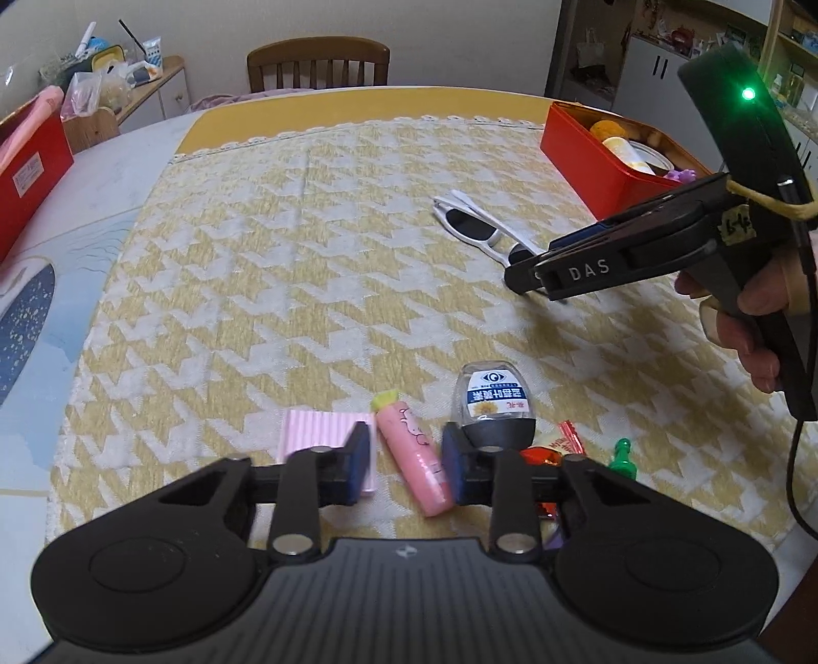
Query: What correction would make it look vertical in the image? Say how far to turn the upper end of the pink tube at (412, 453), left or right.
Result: Turn it right by 26 degrees
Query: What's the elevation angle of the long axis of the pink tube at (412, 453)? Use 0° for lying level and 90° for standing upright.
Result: 0 degrees
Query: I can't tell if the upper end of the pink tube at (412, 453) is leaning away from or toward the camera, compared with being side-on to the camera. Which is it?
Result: Away
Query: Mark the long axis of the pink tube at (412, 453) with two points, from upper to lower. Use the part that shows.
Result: (382, 393) and (441, 512)
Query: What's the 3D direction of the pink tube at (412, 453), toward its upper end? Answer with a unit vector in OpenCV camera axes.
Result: (-0.42, -0.73, 0.55)
